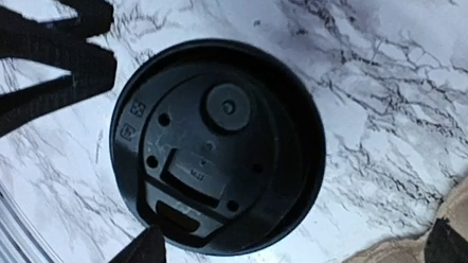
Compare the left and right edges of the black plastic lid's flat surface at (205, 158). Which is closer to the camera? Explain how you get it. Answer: Normal (right, down, forward): (-0.16, 0.12, -0.98)
Result: The right edge.
